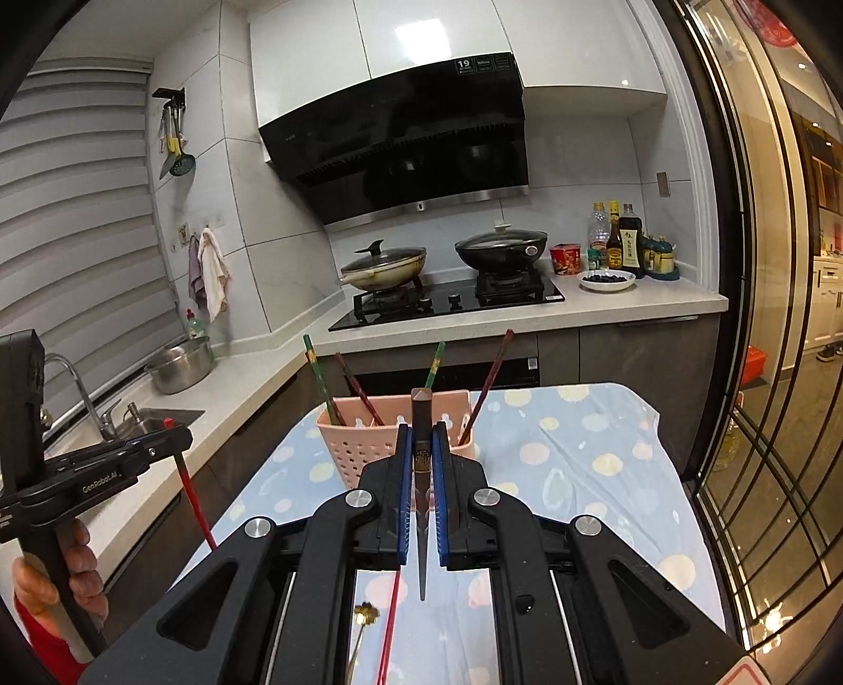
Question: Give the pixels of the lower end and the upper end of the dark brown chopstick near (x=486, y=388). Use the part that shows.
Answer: (x=459, y=446) and (x=511, y=329)

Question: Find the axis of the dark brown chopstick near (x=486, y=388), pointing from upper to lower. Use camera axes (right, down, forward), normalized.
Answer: x=-0.38, y=0.92, z=0.07

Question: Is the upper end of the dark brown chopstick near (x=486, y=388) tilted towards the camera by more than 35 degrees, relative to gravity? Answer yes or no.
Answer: No

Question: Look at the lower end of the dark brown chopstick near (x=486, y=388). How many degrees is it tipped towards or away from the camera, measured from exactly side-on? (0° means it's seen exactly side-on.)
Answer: Away by 7 degrees

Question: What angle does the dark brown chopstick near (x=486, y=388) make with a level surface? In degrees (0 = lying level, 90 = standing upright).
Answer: 53 degrees

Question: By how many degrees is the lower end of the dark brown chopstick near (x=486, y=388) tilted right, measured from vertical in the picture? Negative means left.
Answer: -24

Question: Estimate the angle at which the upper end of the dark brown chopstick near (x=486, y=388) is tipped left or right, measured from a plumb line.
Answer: Right by 32 degrees

